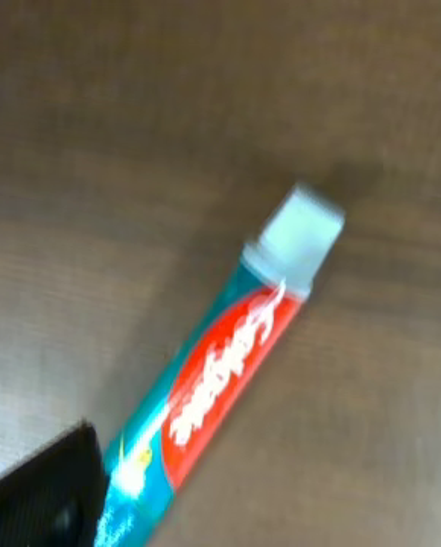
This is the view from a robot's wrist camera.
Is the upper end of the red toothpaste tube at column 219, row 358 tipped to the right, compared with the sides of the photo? Yes.
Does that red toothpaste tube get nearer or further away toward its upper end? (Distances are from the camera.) Nearer.
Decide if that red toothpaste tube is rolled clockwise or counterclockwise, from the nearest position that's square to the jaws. Clockwise.
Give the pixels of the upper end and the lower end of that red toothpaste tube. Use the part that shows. column 326, row 201 and column 94, row 543
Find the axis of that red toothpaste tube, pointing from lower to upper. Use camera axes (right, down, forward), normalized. (0.53, -0.82, -0.24)
